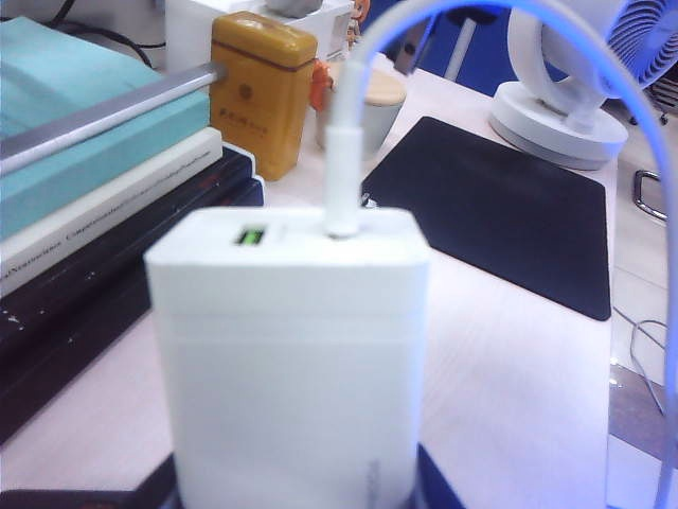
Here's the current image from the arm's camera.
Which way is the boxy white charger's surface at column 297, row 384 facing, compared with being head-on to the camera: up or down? Down
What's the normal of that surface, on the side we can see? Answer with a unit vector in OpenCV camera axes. [0.01, 0.27, -0.96]
